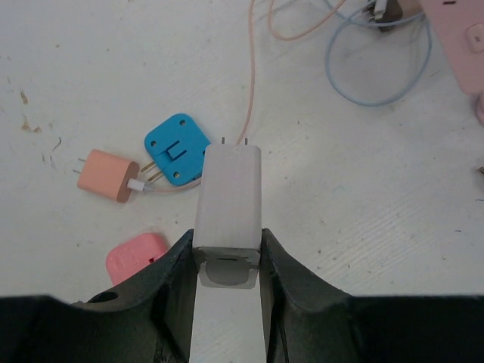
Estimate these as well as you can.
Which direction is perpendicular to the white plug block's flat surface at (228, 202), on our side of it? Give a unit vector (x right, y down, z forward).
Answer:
x=0.00, y=-0.48, z=-0.88
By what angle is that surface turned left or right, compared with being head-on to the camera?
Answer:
3° left
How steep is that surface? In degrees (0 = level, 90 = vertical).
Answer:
20°
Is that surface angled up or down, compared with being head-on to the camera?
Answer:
up
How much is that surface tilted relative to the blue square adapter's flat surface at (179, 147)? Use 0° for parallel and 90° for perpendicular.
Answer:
21°
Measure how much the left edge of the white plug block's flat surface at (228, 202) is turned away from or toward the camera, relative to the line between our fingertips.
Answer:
0°
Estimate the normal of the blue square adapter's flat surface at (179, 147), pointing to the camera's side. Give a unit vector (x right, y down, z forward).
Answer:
x=-0.03, y=-0.14, z=-0.99
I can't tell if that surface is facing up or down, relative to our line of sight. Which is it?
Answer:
up
